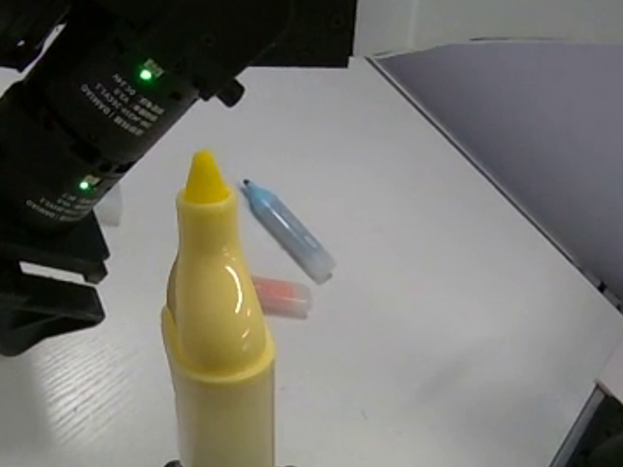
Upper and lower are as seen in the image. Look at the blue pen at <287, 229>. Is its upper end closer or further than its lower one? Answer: Further.
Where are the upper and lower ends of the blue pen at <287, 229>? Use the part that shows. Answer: <243, 181> and <331, 276>
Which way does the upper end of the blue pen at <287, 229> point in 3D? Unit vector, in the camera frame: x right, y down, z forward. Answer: (-0.68, -0.71, 0.18)
